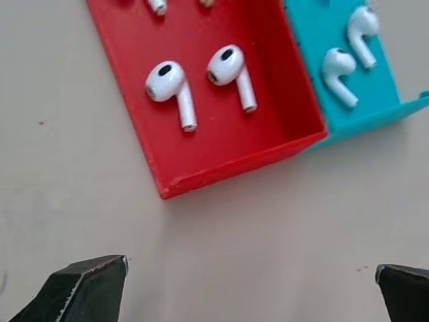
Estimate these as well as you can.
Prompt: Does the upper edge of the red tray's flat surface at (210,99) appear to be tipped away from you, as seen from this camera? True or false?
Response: true

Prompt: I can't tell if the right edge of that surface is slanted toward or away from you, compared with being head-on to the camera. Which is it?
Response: away

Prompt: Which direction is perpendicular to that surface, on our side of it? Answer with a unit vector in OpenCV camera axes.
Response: (0.23, -0.29, -0.93)

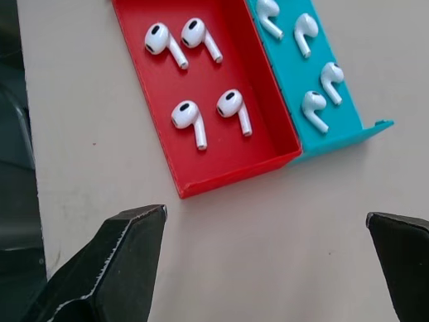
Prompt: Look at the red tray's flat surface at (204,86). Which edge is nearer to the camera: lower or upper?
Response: lower

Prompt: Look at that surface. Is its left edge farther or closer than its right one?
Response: closer

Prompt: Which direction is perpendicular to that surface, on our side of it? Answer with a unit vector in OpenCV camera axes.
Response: (0.16, -0.30, -0.94)

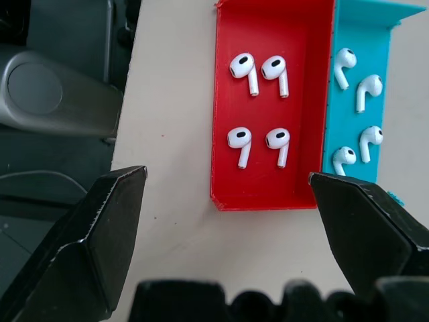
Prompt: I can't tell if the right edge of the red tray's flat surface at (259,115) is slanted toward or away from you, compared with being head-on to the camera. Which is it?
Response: away

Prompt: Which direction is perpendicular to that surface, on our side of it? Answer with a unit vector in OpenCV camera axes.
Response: (0.16, 0.09, -0.98)

